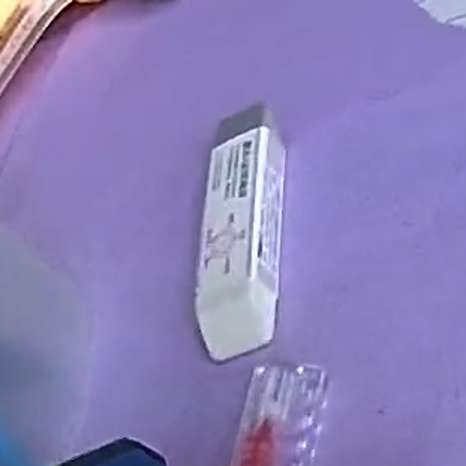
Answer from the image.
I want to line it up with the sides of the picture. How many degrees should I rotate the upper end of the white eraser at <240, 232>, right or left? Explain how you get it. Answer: Ends: upper <252, 104>; lower <234, 360>
Result: Turn it 4 degrees left
